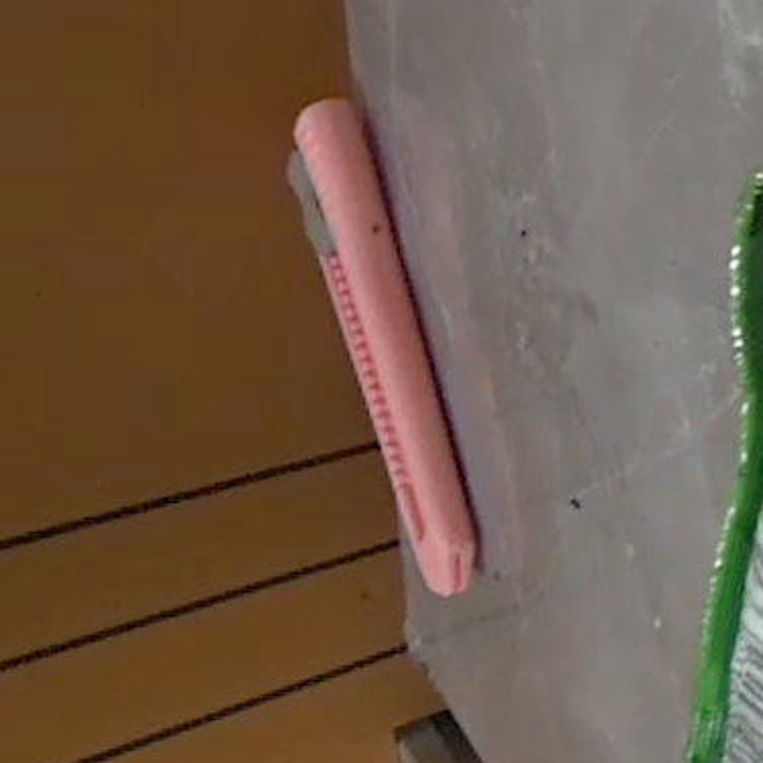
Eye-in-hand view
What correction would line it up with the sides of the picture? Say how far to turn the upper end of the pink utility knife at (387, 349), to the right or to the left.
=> Turn it right by 16°
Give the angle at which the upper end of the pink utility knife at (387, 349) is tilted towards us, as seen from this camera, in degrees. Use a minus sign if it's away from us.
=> -23
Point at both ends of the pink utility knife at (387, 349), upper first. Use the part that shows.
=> (316, 103) and (457, 592)
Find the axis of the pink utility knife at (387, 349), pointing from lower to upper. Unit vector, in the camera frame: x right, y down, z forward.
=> (-0.26, -0.89, 0.38)
